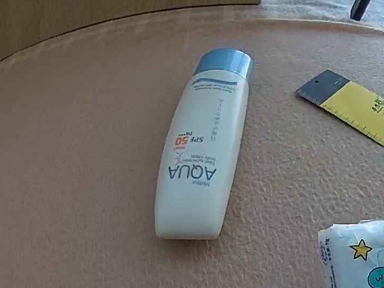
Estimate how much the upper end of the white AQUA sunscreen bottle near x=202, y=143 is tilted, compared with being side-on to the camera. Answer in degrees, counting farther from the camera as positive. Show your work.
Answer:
Ends: upper x=230, y=48; lower x=187, y=241
Axis, lower to upper (right, down, forward): [0.17, -0.79, 0.58]
Result: 40
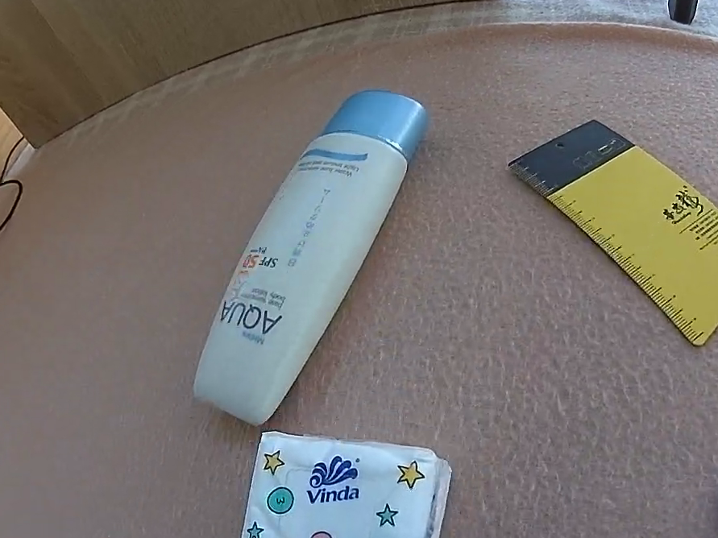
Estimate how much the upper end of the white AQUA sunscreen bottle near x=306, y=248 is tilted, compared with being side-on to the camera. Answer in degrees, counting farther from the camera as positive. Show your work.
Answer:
Ends: upper x=397, y=91; lower x=227, y=412
Axis, lower to upper (right, down, forward): [0.41, -0.85, 0.34]
Result: 22
